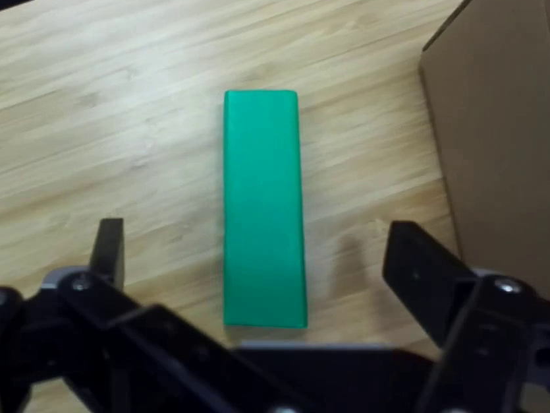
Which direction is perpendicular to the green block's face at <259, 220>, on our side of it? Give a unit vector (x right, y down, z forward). [0.12, -0.19, -0.97]
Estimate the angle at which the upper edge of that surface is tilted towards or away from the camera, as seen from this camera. away from the camera by 10°
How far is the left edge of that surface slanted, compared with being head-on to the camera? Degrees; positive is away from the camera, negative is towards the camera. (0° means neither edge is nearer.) -6
